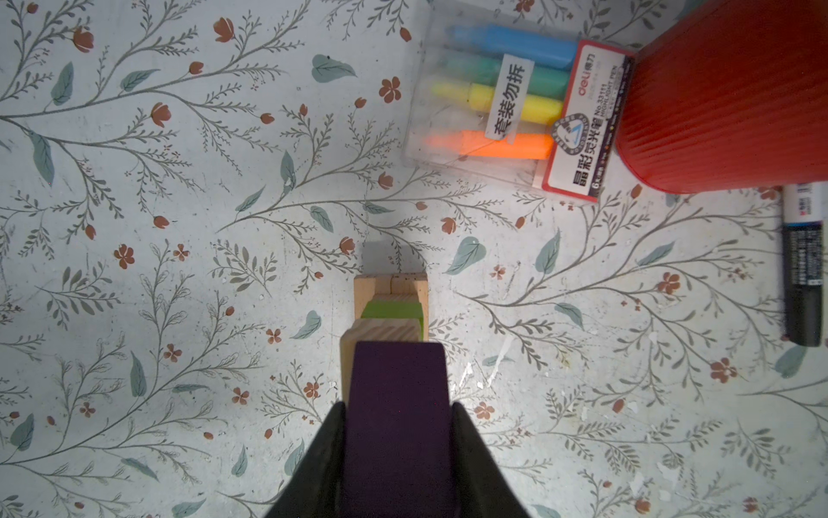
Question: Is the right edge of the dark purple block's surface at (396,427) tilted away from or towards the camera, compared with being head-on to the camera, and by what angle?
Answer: away from the camera by 2°

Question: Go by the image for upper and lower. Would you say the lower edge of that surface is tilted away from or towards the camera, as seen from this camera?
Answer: towards the camera

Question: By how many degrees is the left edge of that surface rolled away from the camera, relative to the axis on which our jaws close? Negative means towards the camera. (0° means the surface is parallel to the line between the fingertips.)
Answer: -2

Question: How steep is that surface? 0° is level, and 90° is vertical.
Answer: 45°

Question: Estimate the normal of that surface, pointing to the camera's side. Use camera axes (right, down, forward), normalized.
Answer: [0.07, -0.63, -0.78]

